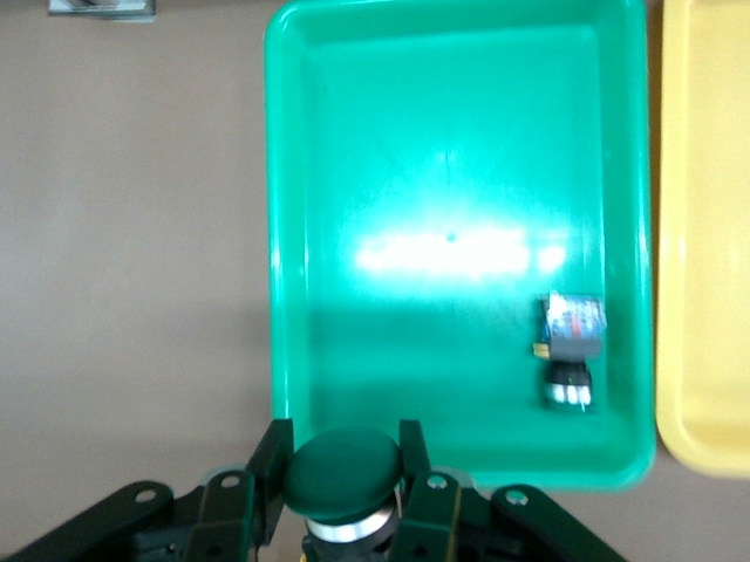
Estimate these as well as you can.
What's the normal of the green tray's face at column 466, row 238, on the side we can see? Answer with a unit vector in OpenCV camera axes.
(-0.11, -0.01, -0.99)
